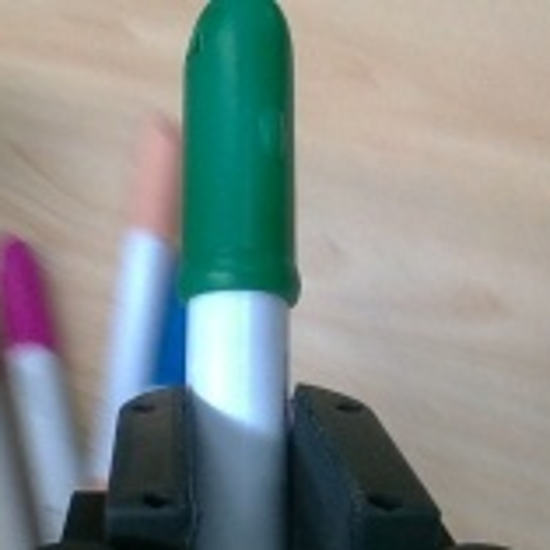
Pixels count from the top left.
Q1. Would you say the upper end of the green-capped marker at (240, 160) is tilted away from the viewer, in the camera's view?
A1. yep

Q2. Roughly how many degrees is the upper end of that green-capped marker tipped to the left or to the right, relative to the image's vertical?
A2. to the right by 1°

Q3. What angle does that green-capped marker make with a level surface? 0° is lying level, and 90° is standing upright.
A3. 9°

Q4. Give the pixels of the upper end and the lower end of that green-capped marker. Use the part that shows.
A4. (242, 1) and (239, 302)

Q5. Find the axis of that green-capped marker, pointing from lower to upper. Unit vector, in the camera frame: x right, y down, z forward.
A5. x=0.00, y=-0.96, z=0.29

